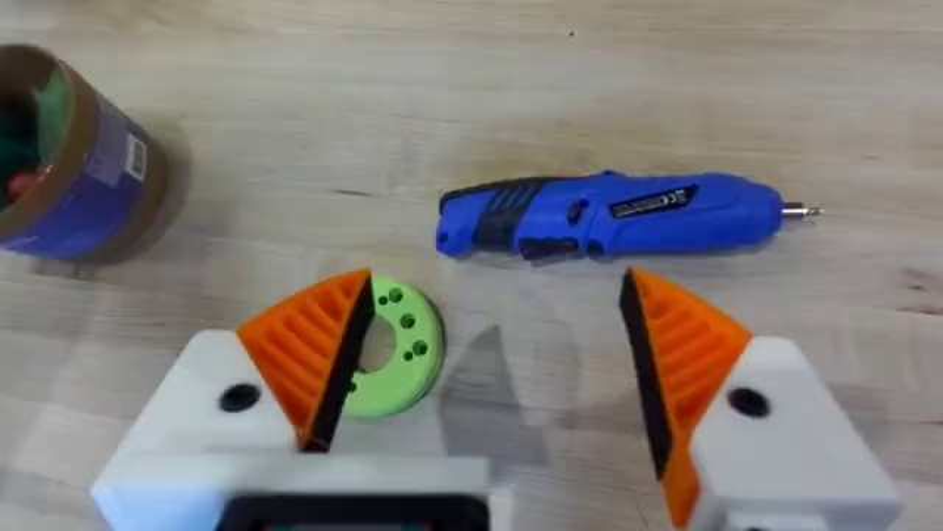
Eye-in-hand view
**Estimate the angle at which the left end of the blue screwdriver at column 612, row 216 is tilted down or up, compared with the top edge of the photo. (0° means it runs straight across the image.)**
Down by 2 degrees.

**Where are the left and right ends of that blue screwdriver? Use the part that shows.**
column 435, row 222 and column 819, row 209

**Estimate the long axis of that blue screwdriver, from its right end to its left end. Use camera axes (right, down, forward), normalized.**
x=-0.97, y=0.02, z=0.24

